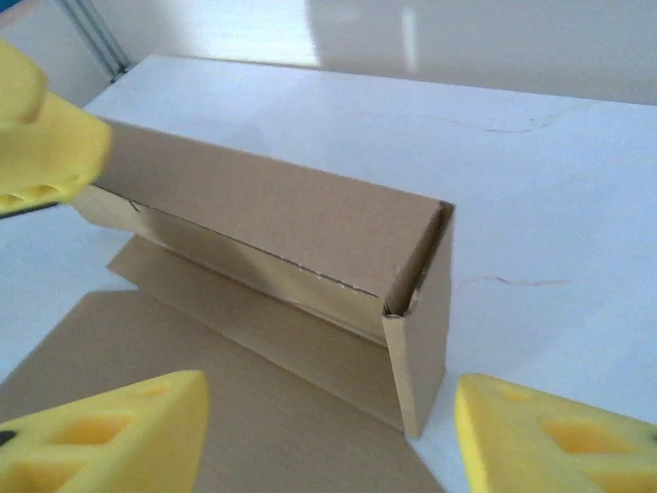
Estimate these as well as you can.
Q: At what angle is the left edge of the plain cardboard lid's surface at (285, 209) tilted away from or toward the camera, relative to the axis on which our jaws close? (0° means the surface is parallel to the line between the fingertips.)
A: 10 deg away
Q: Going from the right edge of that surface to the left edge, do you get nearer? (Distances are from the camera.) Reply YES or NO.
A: NO
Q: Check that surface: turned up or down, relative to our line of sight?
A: up
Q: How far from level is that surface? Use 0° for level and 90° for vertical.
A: 4 deg
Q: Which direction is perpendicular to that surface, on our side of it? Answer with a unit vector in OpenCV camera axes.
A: [-0.17, -0.63, -0.76]
